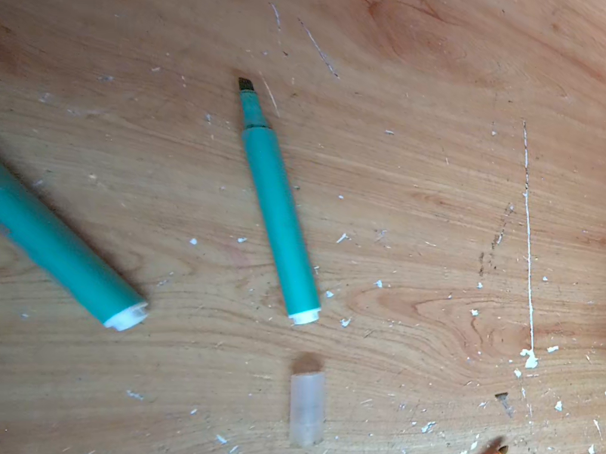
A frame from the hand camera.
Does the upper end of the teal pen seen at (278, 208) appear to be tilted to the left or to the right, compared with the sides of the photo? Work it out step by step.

Ends: upper (244, 77); lower (309, 323)
Result: Left

